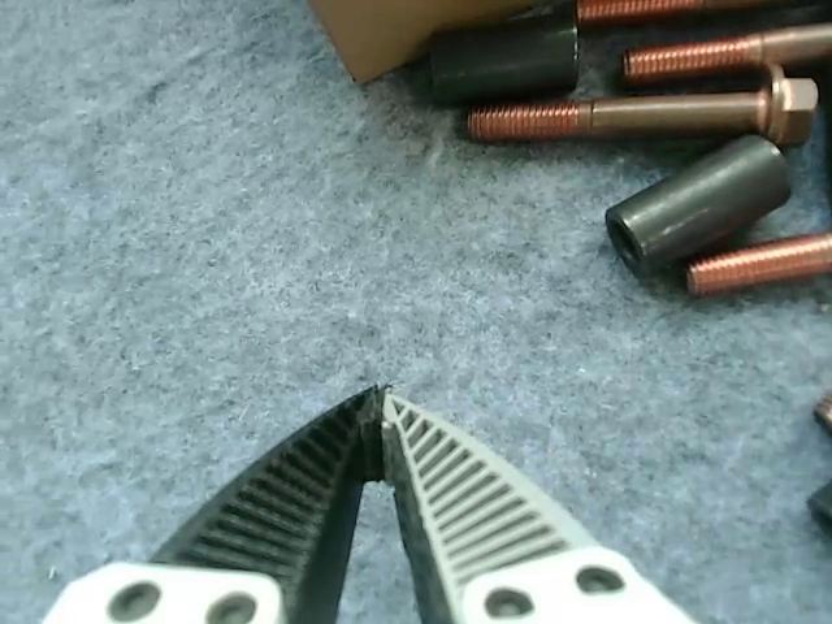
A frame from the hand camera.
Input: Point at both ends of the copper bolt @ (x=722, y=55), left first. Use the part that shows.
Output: (x=624, y=69) and (x=831, y=41)
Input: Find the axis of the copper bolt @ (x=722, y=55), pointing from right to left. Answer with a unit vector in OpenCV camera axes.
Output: [-0.94, 0.02, 0.33]
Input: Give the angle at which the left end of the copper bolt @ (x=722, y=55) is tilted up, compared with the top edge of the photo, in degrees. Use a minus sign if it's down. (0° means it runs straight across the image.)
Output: -8
